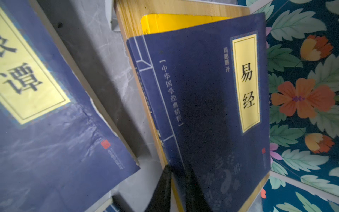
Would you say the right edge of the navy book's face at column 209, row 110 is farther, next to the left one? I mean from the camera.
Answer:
Yes
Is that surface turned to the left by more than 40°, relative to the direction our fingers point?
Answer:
No
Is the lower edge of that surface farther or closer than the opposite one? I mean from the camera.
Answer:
Farther
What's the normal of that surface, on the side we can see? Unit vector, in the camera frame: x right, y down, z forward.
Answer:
(0.41, 0.09, -0.91)
